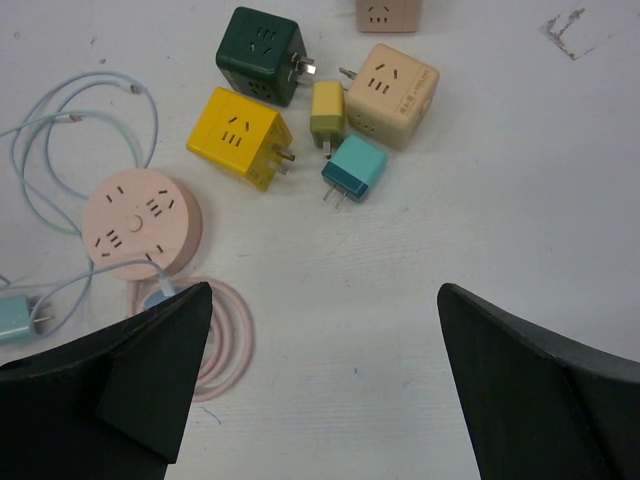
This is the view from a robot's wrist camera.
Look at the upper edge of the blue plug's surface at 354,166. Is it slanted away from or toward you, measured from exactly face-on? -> Away.
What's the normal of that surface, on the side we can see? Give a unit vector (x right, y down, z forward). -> (-0.12, -0.12, -0.98)
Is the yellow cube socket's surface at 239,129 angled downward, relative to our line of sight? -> No.
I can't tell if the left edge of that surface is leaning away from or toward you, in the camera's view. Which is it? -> Away.
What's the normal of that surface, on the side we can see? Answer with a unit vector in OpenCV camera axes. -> (-0.15, -0.12, -0.98)
